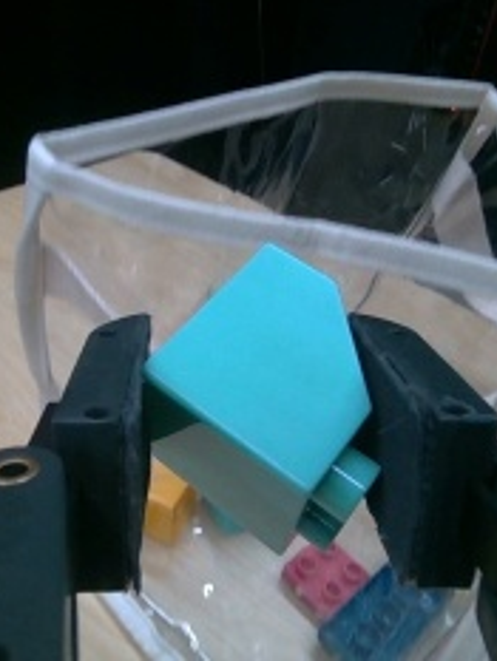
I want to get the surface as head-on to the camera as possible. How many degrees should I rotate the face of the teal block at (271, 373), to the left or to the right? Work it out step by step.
Normal (right, down, forward): (0.14, -0.60, -0.79)
Result: Turn it left by 12°.

